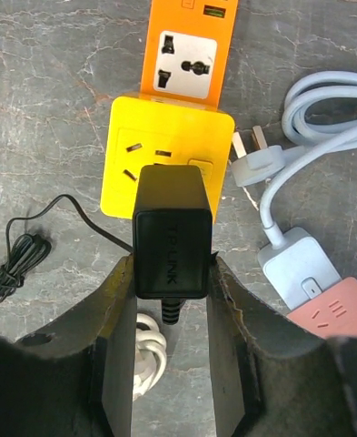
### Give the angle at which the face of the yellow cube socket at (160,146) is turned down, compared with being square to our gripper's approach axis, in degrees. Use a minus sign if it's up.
-32

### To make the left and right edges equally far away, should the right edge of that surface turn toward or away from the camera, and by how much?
Turn it 1 deg toward the camera

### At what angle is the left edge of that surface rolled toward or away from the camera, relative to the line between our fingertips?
3 deg toward

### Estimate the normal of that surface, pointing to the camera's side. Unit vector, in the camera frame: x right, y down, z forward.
[0.05, 0.31, -0.95]

